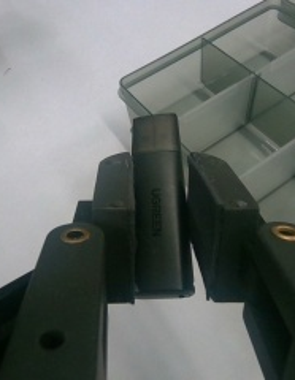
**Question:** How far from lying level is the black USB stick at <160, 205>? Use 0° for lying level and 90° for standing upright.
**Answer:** 6 degrees

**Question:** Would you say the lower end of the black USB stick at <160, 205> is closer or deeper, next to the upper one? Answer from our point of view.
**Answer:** closer

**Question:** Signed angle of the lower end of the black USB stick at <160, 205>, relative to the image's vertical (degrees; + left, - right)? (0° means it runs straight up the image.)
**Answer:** -4

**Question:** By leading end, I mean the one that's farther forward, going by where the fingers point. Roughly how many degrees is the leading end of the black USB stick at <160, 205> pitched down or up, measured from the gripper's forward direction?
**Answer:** 47 degrees up

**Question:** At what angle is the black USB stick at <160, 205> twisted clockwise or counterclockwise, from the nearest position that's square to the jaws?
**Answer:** 2 degrees counterclockwise

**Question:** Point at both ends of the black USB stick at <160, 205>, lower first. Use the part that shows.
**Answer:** <165, 297> and <154, 115>

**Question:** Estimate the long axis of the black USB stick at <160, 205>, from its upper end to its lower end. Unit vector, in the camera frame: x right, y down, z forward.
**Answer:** (0.04, 0.90, -0.44)

